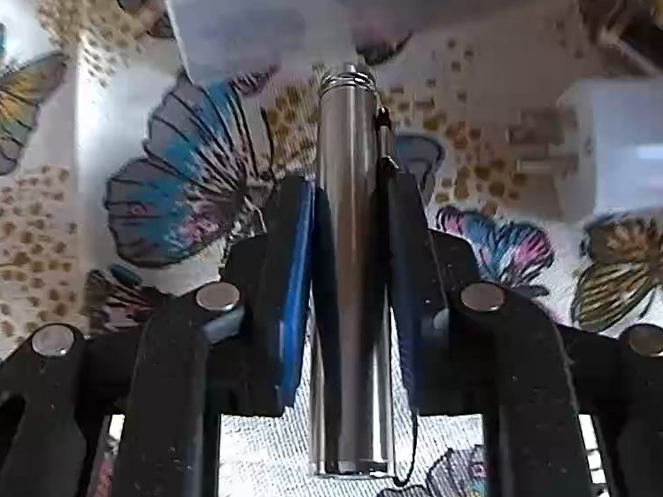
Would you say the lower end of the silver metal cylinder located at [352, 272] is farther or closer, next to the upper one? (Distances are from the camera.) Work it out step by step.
Ends: lower [350, 476]; upper [353, 65]
Axis, upper to lower (right, down, forward): (-0.03, 0.88, -0.48)
Result: Closer.
